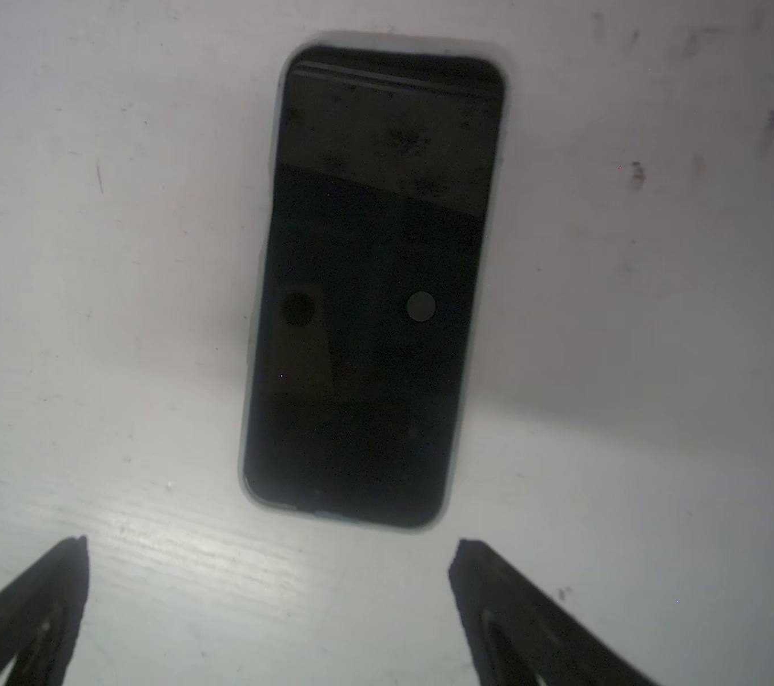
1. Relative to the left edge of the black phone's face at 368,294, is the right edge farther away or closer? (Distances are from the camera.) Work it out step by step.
Normal (right, down, forward): x=0.20, y=0.10, z=-0.97
Result: farther away
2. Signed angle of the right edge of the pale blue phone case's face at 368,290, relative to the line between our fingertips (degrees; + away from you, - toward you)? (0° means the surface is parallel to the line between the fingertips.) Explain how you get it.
Normal (right, down, forward): x=0.21, y=0.10, z=-0.97
Line between the fingertips: x=0.95, y=0.00, z=0.31
Result: -6
